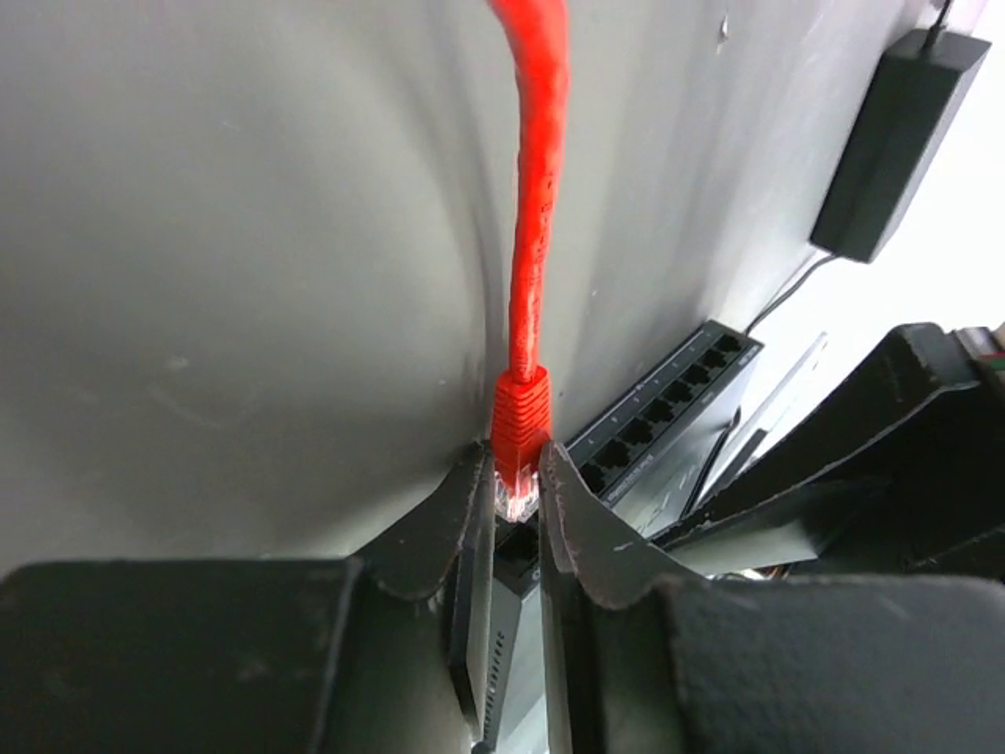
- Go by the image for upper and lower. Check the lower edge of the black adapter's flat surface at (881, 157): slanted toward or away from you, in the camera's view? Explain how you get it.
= Normal (right, down, forward): (-0.58, 0.55, -0.61)
Result: away from me
